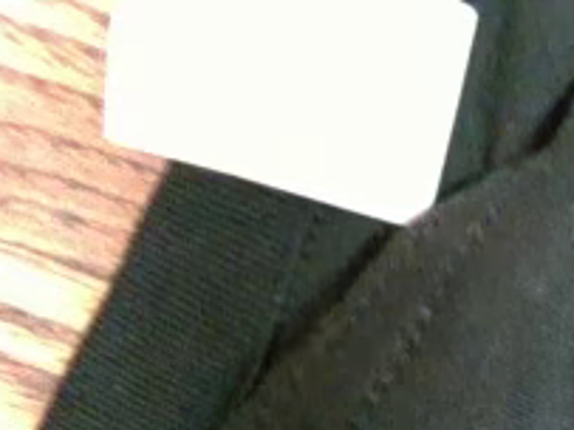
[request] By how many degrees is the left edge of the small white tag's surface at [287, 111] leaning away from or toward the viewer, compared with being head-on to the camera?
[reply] Away from the viewer by 7°.
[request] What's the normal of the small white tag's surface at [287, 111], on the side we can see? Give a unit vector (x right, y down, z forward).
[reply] x=-0.13, y=0.06, z=-0.99
